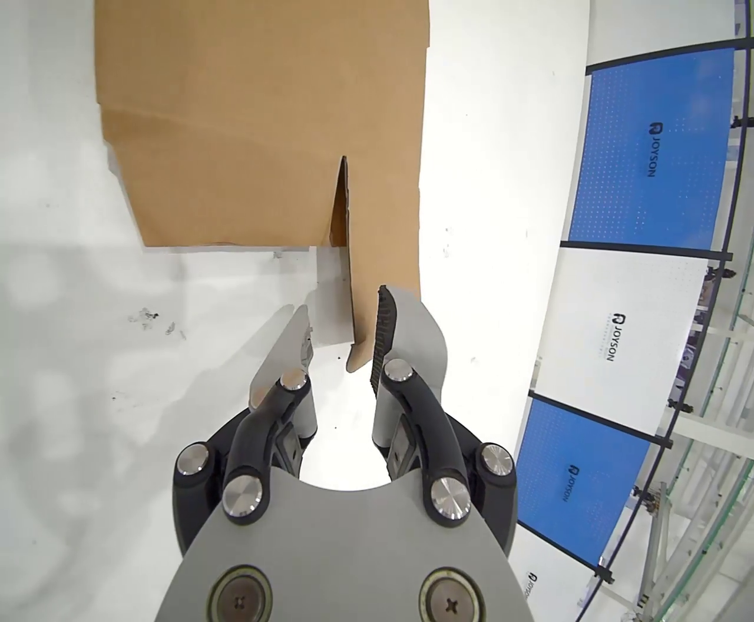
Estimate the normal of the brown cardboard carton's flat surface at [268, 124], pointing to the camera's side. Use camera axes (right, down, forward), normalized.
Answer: [0.69, 0.22, -0.69]
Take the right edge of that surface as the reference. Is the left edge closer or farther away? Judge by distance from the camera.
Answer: Closer.
